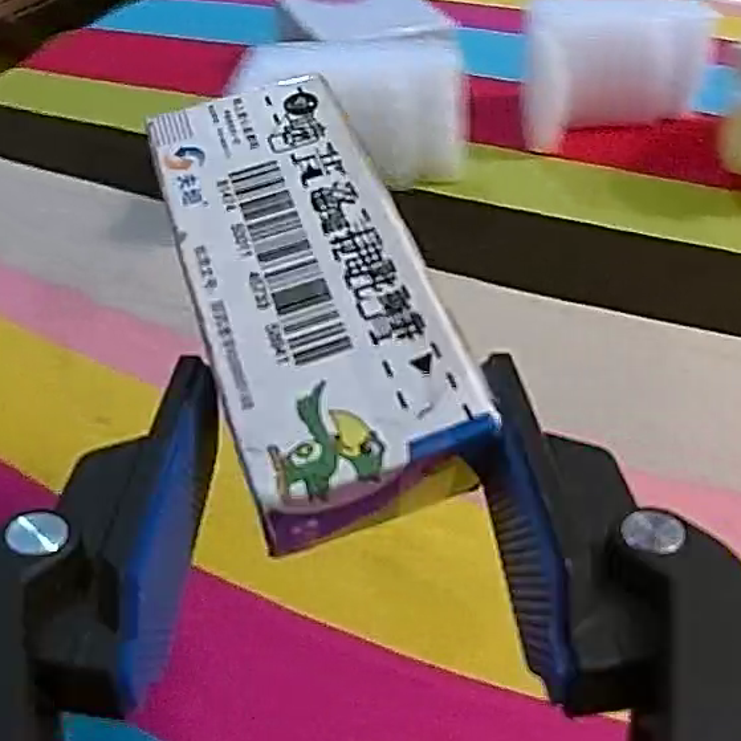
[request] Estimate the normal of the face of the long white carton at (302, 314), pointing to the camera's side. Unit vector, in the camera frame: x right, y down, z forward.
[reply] [-0.05, -0.47, -0.88]
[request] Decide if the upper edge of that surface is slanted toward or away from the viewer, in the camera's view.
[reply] Away
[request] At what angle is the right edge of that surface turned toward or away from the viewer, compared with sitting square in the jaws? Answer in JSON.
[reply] {"direction": "toward", "degrees": 5}
